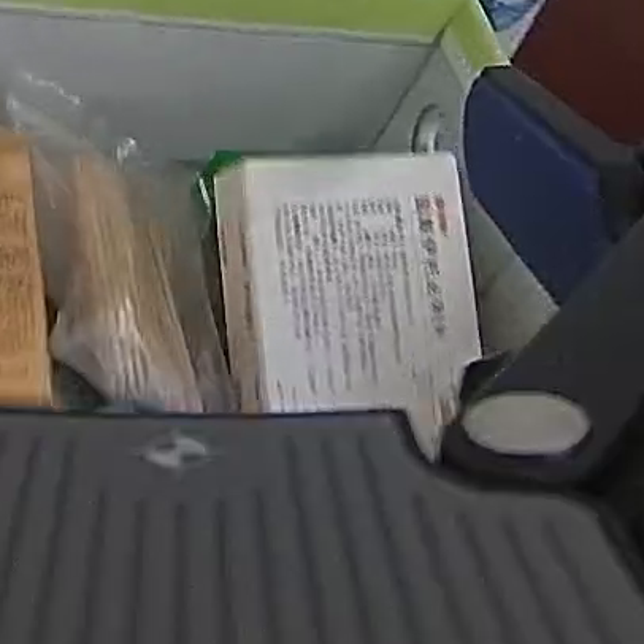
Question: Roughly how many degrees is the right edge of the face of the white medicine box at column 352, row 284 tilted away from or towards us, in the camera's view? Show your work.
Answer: Normal (right, down, forward): x=0.46, y=-0.07, z=-0.88
Result: 29 degrees away from us

